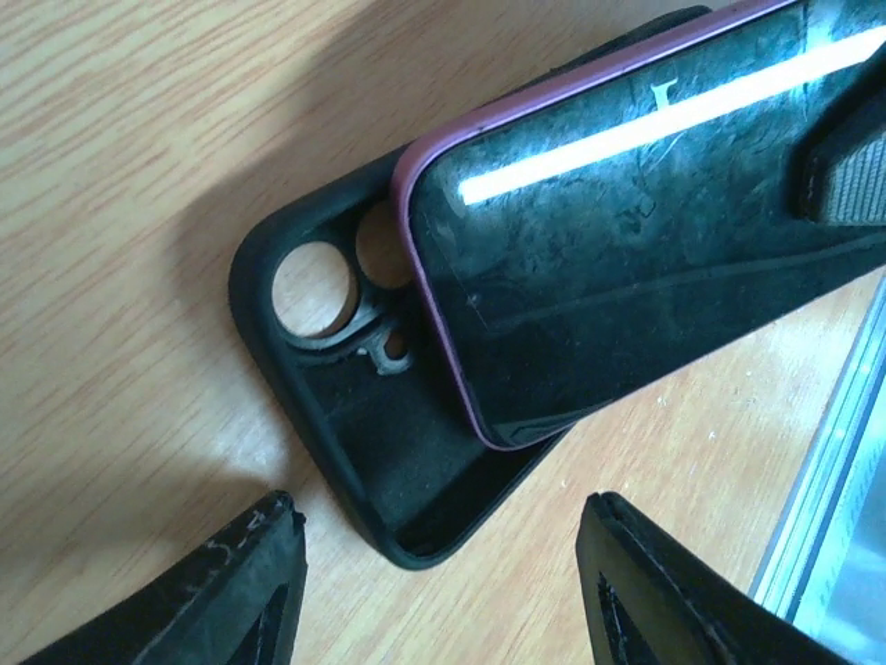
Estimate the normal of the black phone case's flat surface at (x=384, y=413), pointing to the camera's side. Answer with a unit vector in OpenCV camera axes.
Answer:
(0.64, 0.14, -0.76)
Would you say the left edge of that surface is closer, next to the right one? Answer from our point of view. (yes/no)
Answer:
Yes
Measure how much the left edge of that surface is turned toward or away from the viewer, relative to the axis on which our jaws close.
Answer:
Toward by 40°
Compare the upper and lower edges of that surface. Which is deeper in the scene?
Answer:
Lower
